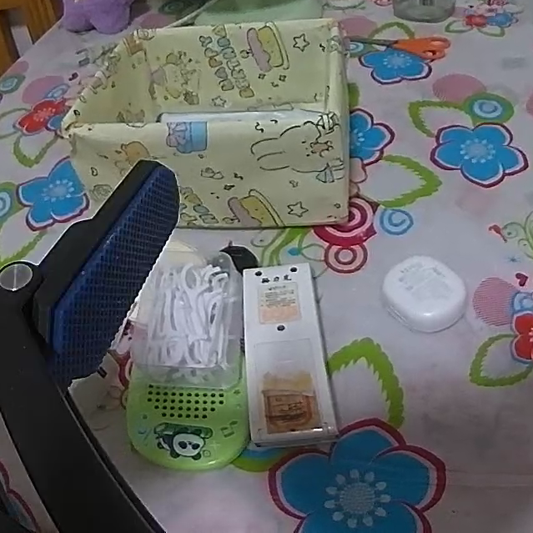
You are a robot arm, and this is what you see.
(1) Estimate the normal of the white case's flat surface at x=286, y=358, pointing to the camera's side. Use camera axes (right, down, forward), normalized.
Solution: x=-0.20, y=-0.62, z=-0.76
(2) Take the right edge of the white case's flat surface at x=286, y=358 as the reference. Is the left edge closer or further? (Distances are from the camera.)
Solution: Further
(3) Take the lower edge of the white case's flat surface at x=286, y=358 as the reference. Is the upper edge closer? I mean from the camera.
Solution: No
